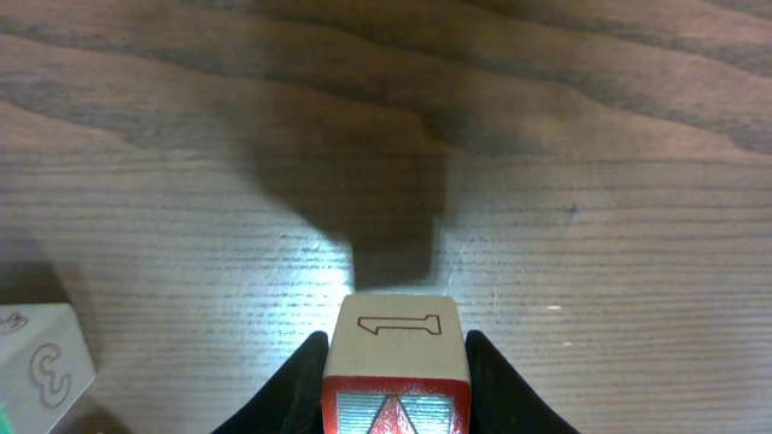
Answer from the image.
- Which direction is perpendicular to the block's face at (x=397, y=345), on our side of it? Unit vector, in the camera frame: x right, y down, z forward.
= x=0.02, y=-0.92, z=-0.40
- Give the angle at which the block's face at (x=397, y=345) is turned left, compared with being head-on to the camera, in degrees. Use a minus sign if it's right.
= -3
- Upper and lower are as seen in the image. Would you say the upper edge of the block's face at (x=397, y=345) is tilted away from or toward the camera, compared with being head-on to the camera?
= away from the camera
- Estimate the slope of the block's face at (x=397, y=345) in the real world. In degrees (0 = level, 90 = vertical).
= 88°
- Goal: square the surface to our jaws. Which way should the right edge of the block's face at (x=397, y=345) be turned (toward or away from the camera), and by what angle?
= turn it 1° toward the camera
